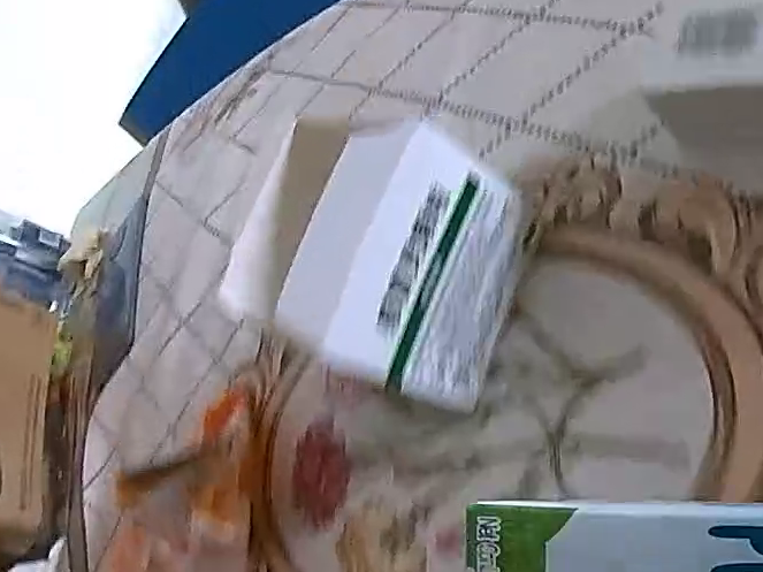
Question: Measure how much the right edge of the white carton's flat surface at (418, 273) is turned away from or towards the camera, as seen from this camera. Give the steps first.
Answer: Normal (right, down, forward): (0.57, 0.15, -0.81)
Result: 38 degrees away from the camera.

